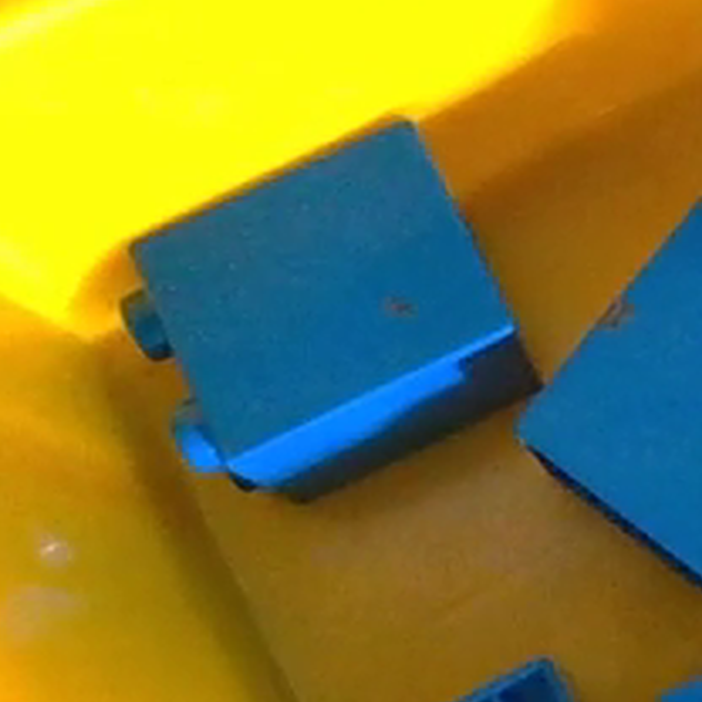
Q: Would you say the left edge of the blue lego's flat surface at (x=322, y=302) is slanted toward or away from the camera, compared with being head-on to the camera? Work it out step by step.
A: Normal (right, down, forward): (-0.25, -0.24, -0.94)
Result: Away.
